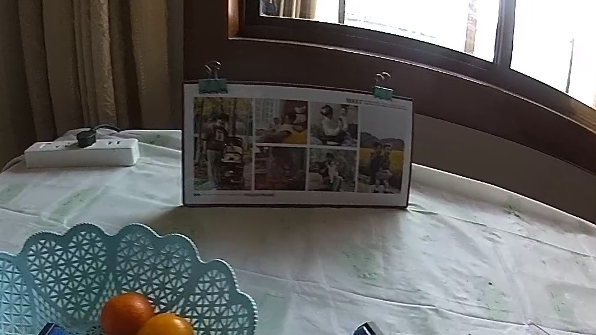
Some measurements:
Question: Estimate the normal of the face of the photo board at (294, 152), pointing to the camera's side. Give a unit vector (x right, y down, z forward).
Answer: (0.26, 0.10, -0.96)

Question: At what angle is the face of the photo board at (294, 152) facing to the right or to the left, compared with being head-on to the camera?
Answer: Right by 15 degrees.

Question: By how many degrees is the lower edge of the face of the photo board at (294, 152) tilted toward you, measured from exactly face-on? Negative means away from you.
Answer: -3

